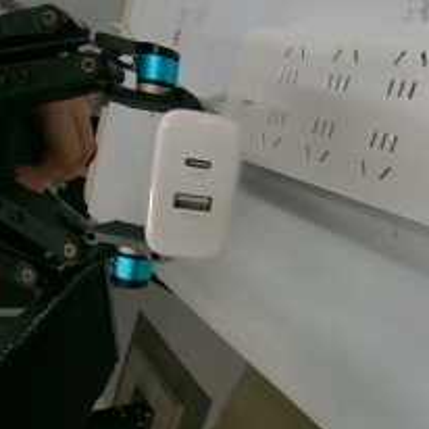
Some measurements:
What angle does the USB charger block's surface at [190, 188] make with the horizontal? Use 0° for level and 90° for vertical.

63 degrees.

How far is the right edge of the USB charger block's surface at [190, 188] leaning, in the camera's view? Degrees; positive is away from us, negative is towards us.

2

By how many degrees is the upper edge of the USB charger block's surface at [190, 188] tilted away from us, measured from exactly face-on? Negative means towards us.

-6

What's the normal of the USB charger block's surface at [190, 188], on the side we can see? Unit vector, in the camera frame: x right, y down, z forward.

x=0.09, y=0.17, z=-0.98

